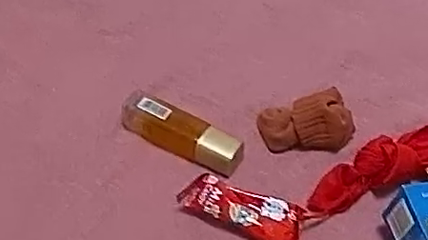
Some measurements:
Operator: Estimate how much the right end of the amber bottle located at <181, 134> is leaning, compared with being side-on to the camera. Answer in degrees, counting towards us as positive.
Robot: 22
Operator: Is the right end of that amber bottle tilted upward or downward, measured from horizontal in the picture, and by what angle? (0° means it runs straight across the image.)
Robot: 27° down
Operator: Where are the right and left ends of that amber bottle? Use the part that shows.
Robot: <239, 163> and <124, 104>
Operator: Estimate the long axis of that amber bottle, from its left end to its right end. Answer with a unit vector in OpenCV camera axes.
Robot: (0.85, 0.42, -0.33)
